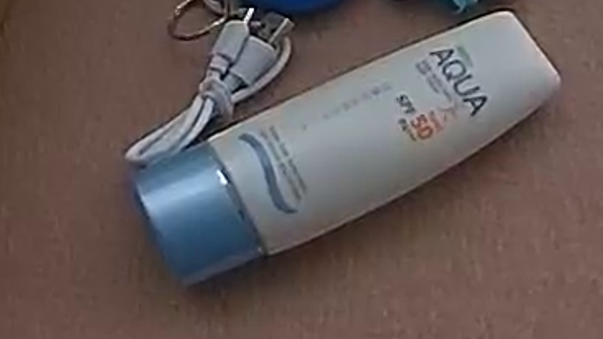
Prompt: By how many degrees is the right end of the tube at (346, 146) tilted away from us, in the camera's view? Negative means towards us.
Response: 11

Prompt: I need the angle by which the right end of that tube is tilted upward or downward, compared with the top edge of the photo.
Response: 28° up.

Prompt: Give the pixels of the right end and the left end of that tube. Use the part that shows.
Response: (537, 38) and (150, 240)

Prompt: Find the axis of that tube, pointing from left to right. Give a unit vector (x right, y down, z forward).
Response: x=0.87, y=-0.47, z=0.14

